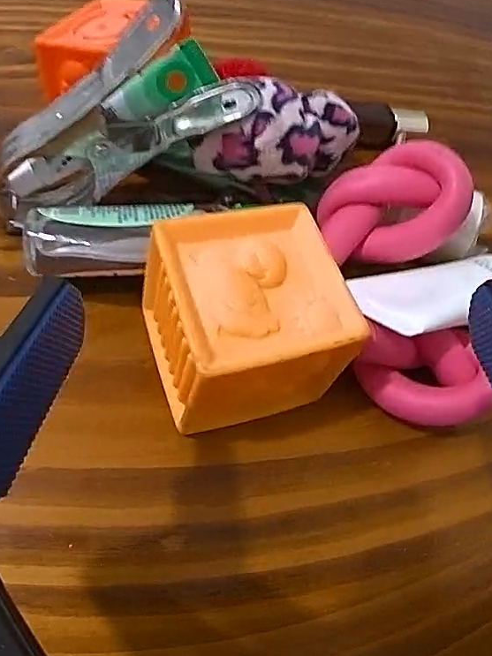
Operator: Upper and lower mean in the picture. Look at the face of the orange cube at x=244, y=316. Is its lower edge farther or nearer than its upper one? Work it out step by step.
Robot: Normal (right, down, forward): (0.18, -0.47, -0.86)
Result: nearer
